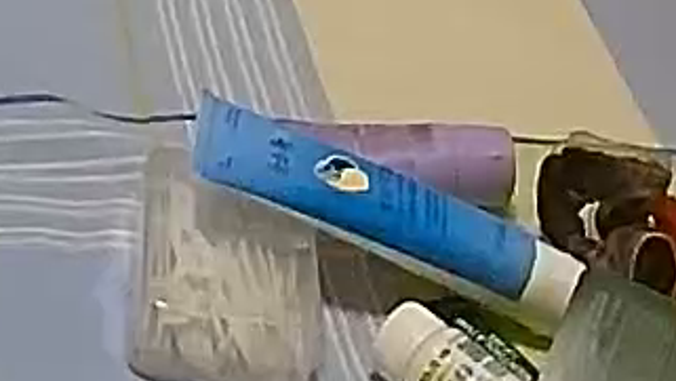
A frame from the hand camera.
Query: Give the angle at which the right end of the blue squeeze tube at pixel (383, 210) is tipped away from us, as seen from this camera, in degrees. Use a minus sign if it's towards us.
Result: 8
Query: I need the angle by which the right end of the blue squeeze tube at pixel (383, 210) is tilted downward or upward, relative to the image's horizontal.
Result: 24° down
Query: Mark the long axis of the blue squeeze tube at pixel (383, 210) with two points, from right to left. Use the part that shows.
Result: (571, 298) and (192, 127)
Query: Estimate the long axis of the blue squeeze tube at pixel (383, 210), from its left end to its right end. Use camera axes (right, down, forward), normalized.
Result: [0.92, 0.38, 0.11]
